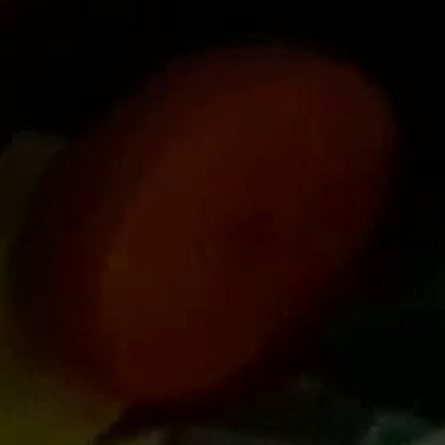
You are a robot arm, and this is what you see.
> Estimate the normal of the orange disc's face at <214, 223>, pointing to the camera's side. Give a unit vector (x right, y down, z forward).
[0.57, 0.39, -0.72]
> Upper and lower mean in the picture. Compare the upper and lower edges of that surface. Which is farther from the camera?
lower
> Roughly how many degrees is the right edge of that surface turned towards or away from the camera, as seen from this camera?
38 degrees away
